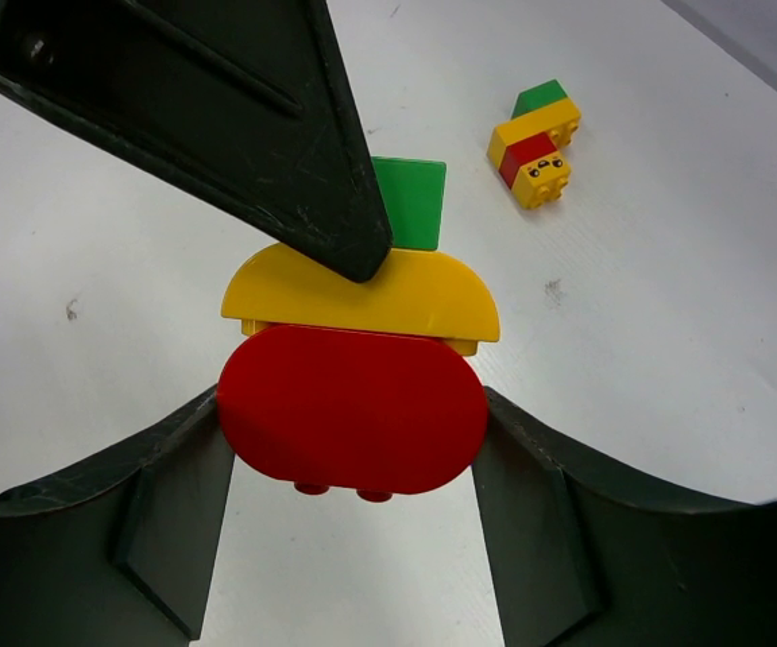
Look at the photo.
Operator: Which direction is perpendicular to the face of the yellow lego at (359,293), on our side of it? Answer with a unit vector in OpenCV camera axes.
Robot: [0.02, 0.03, -1.00]
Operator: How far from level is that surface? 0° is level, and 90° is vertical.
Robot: 21°
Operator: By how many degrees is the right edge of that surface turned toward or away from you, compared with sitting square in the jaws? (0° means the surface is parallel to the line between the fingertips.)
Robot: 2° toward me
